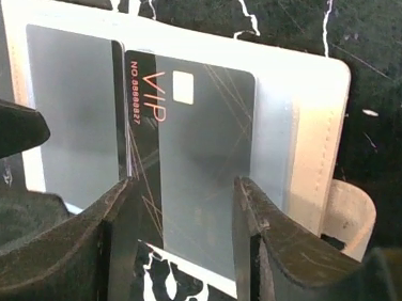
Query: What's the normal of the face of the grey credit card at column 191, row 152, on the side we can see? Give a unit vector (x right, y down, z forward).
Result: (-0.53, 0.37, -0.76)
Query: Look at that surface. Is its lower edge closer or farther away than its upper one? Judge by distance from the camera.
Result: farther away
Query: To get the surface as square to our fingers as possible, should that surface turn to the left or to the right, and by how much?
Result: turn it right by 35 degrees
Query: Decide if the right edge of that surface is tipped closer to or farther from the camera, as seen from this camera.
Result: closer
